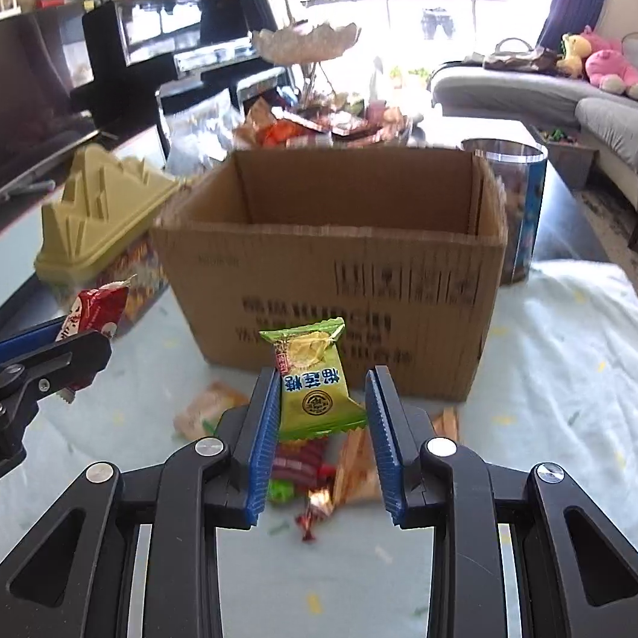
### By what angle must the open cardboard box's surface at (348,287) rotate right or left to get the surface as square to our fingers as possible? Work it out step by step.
Normal (right, down, forward): (-0.28, 0.71, -0.64)
Fingers: (0.01, -0.36, 0.93)
Result: turn it right by 18°

